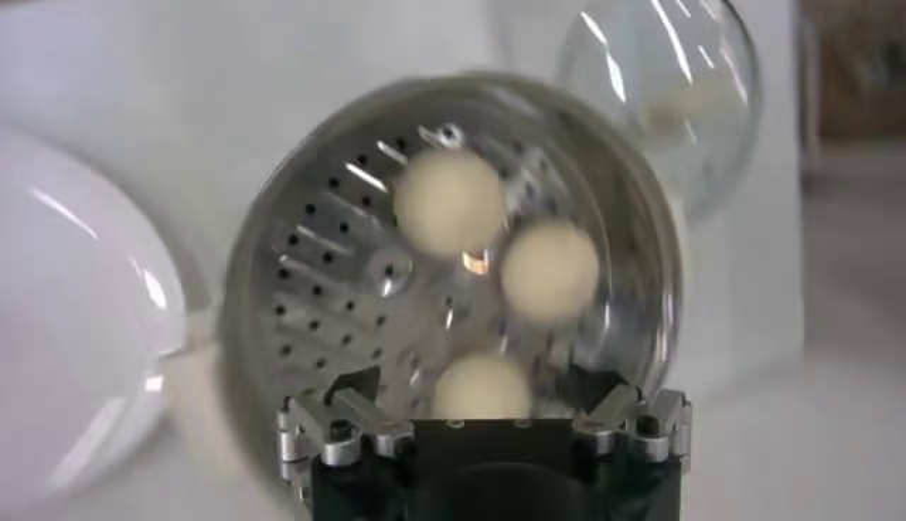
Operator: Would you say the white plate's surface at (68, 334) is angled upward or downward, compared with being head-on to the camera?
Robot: Down
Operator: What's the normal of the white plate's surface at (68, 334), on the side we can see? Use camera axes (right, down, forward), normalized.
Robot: (0.28, 0.14, -0.95)
